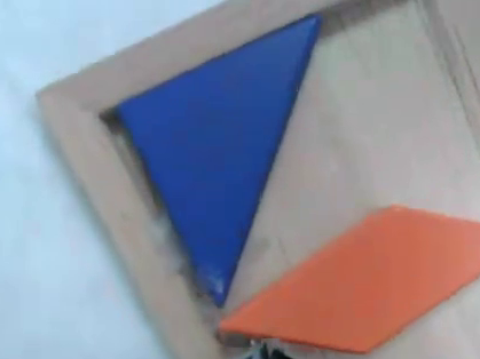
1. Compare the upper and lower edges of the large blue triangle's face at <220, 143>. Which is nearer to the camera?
Lower
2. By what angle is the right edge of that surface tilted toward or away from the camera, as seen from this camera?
Toward by 6°
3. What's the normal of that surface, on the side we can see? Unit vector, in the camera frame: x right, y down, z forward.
x=-0.07, y=-0.11, z=-0.99
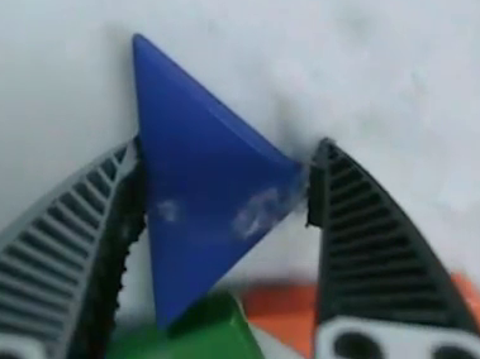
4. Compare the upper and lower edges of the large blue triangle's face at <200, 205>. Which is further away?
Lower
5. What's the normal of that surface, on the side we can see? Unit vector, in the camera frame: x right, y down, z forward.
x=-0.01, y=0.47, z=-0.88
